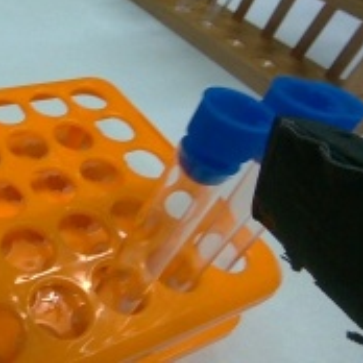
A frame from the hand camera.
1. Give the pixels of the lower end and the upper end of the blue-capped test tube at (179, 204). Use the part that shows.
(112, 309) and (247, 96)
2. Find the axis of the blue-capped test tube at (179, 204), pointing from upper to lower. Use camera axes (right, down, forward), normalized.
(-0.36, 0.63, 0.69)
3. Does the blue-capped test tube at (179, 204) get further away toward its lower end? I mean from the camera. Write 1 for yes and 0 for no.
1
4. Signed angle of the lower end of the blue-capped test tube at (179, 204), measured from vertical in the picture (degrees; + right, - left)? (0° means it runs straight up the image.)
-32
